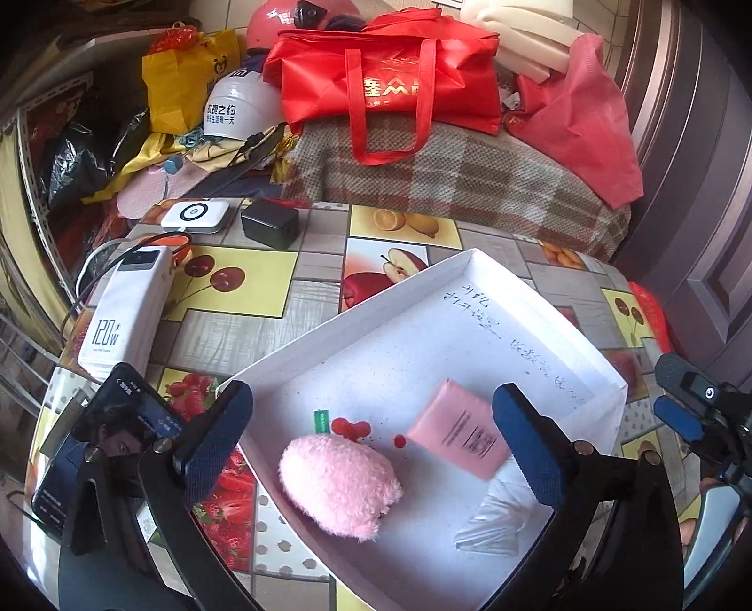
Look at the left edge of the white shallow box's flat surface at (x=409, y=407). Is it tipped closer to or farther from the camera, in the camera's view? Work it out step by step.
Normal (right, down, forward): [0.15, -0.65, -0.75]
Result: closer
